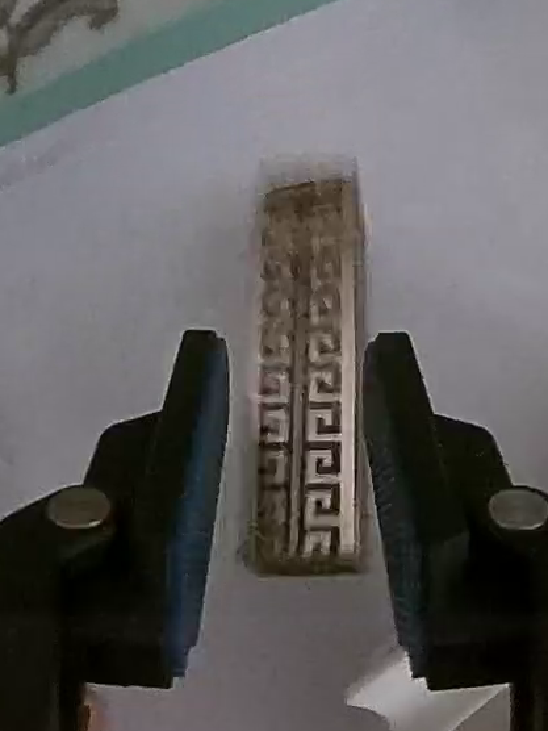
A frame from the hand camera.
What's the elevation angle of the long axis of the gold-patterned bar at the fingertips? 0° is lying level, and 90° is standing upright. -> 3°
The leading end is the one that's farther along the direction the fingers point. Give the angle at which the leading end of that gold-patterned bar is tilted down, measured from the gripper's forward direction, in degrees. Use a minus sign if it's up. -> -47
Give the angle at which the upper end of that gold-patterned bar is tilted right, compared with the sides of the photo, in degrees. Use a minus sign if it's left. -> 0
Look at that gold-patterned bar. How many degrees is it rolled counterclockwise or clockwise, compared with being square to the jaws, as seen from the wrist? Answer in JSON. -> {"direction": "none", "degrees": 0}
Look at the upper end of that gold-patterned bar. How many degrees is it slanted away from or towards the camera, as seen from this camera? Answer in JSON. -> {"direction": "away", "degrees": 12}
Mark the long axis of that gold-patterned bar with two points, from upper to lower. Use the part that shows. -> (306, 177) and (308, 574)
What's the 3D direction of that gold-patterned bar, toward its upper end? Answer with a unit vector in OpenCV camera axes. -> x=0.01, y=-0.98, z=0.21
